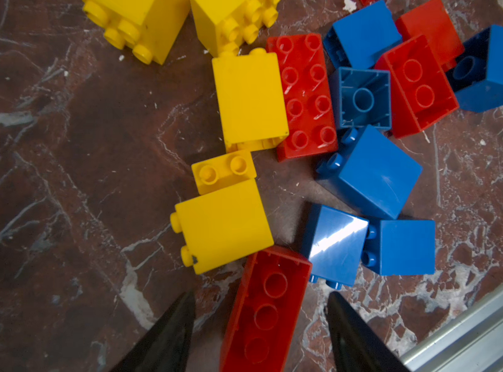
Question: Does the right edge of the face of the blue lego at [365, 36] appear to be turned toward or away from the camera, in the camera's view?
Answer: Away

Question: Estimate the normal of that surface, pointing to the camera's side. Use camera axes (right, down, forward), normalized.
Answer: x=0.11, y=-0.01, z=-0.99

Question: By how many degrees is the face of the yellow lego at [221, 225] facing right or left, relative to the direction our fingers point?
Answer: 8° right

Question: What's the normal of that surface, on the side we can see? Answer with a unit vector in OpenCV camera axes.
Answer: x=0.09, y=-0.04, z=-1.00

